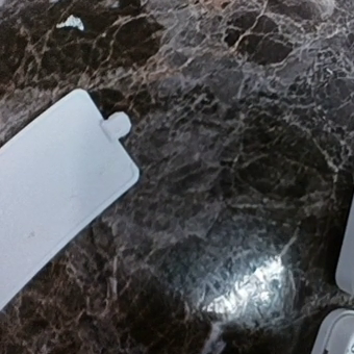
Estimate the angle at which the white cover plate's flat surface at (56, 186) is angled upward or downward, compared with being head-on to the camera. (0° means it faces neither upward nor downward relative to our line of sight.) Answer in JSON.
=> {"direction": "down", "degrees": 1}
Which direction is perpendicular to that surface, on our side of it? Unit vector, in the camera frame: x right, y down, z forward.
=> (0.26, 0.00, -0.97)
